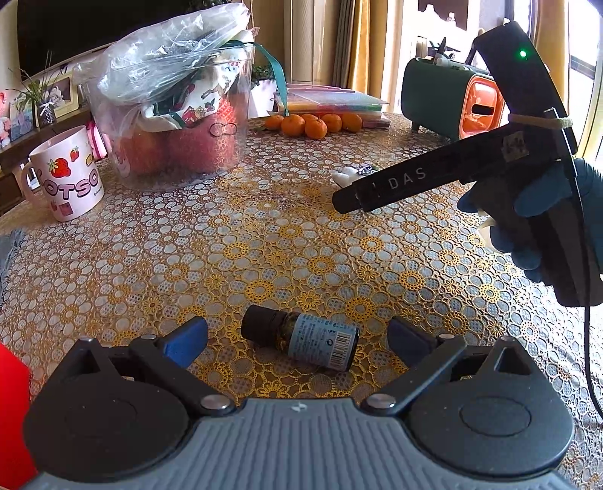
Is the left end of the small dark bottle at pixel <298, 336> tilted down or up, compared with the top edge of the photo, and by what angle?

18 degrees up.

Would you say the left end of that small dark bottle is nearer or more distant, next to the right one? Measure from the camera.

More distant.

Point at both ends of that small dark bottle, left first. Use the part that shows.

<243, 317> and <354, 353>

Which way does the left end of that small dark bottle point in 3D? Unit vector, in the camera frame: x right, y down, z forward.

(-0.93, -0.23, 0.28)

